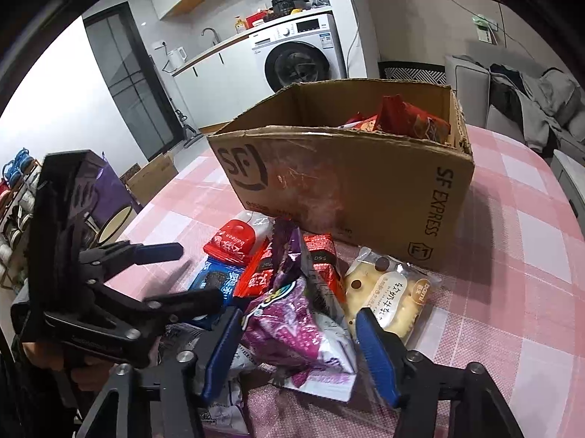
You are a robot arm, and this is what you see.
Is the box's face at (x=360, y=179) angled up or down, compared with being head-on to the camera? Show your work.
Normal (right, down, forward): x=-0.53, y=0.68, z=-0.51
Result: down
